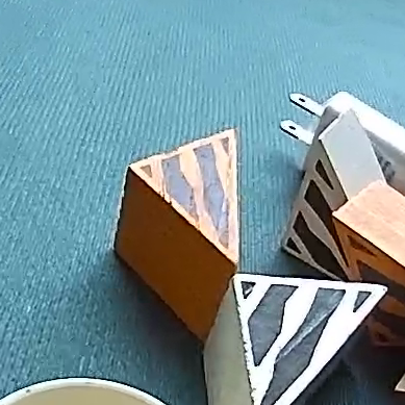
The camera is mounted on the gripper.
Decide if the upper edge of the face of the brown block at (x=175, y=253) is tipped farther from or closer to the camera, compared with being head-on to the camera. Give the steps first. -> Normal (right, down, forward): x=-0.71, y=0.27, z=-0.65
Result: closer to the camera
